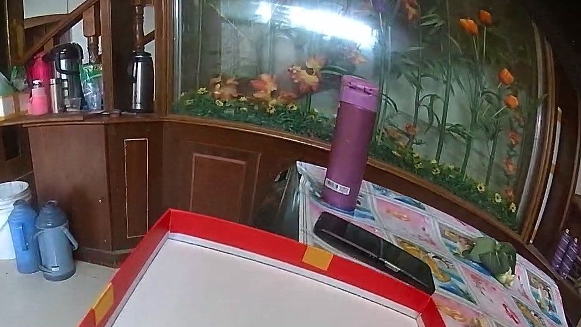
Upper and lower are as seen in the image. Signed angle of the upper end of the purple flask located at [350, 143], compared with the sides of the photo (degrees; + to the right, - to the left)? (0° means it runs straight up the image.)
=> 10
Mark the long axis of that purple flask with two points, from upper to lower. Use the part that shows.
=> [359, 77] and [336, 208]
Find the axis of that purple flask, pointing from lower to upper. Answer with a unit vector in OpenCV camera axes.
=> (0.19, -0.96, -0.19)
